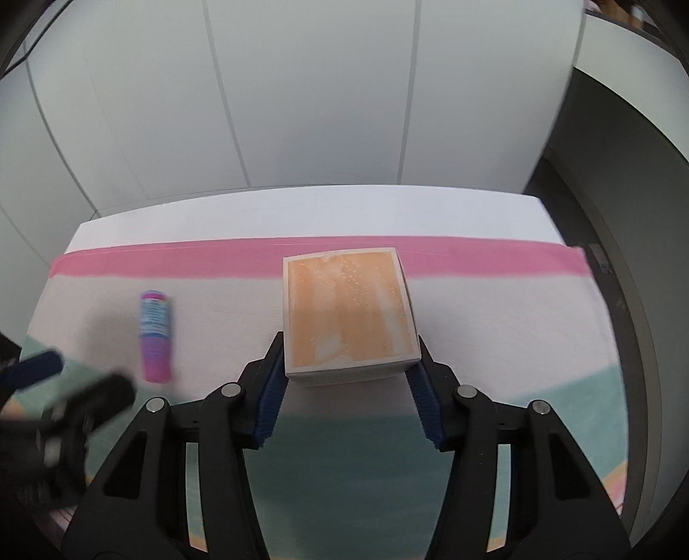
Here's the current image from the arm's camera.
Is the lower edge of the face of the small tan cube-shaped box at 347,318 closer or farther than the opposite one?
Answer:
Closer.
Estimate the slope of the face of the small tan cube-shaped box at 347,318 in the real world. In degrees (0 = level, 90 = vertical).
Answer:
3°.
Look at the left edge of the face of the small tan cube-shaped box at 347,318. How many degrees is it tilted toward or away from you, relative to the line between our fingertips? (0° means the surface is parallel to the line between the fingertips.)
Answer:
2° away from me.
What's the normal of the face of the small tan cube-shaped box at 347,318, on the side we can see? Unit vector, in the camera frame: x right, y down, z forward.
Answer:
x=-0.03, y=-0.47, z=-0.88
